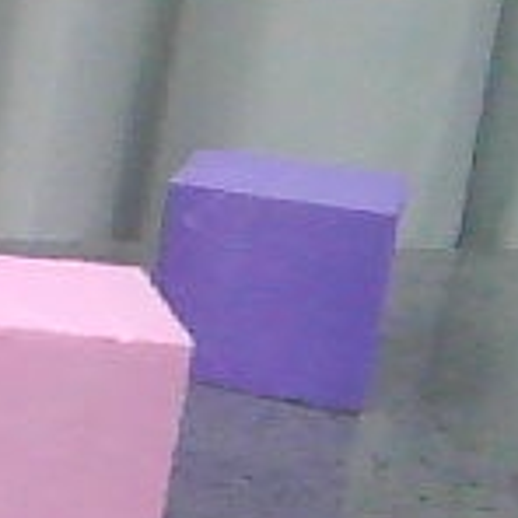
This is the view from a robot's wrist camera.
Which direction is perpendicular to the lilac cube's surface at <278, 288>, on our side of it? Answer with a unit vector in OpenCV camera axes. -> (-0.14, 0.22, -0.97)
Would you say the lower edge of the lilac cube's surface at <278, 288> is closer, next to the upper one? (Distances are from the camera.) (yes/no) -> No.
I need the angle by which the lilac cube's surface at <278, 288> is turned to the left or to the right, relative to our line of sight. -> 8 deg to the left.
